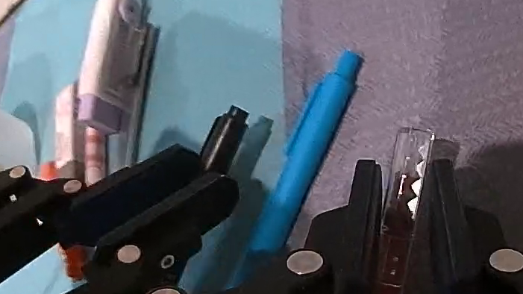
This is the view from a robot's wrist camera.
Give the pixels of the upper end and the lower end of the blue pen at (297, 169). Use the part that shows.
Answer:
(351, 51) and (246, 288)
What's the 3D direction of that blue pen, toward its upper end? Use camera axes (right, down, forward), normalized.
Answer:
(0.42, -0.91, -0.01)
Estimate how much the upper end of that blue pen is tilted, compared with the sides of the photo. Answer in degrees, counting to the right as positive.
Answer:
24
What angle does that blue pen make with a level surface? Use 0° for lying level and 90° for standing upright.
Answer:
1°.
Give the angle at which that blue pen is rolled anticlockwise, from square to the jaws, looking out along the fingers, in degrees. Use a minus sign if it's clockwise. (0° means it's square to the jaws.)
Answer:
-26
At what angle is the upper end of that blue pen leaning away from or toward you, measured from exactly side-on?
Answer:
2° toward me.
